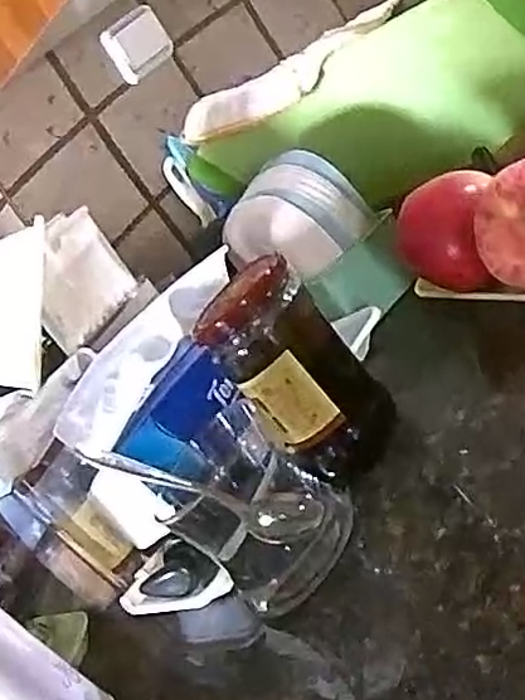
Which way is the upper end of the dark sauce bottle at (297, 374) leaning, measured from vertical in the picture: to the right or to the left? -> To the left
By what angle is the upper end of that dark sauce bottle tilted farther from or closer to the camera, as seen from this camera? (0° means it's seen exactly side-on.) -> 15° closer to the camera
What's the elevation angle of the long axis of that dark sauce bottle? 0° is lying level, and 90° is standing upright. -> 85°
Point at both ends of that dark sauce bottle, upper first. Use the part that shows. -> (229, 278) and (369, 468)
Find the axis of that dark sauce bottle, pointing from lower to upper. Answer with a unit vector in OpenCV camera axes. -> [-0.61, -0.76, -0.21]
